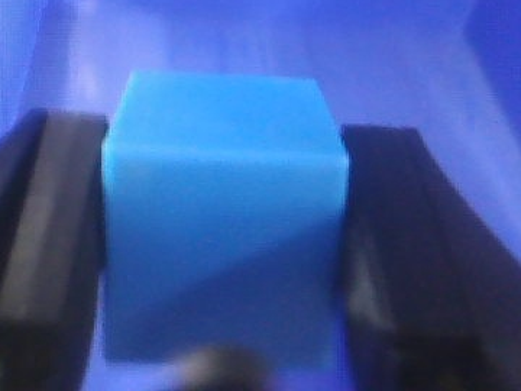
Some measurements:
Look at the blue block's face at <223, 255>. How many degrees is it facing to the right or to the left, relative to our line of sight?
0 degrees

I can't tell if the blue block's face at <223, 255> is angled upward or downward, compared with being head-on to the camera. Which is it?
down

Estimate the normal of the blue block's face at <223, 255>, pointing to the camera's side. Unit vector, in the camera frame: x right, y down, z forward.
(0.05, 0.52, -0.85)

